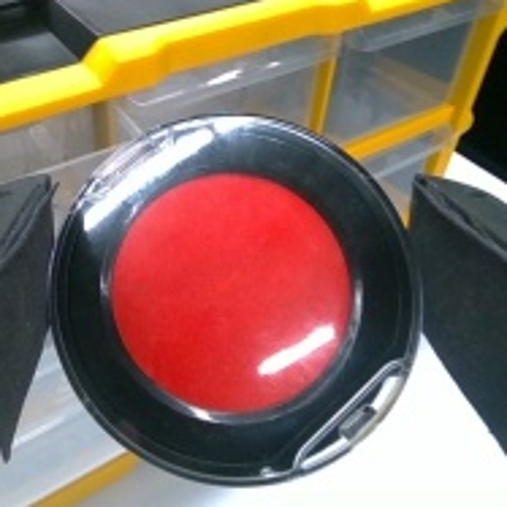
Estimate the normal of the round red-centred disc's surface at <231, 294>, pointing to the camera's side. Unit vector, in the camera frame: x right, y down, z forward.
x=0.15, y=-0.19, z=-0.97
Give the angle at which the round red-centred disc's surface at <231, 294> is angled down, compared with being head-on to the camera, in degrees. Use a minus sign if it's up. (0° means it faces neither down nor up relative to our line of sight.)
-7
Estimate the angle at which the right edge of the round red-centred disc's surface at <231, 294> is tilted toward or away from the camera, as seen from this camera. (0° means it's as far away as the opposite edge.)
7° away from the camera.
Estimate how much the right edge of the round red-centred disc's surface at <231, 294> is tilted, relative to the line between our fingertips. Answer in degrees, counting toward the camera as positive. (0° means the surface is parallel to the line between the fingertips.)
-1
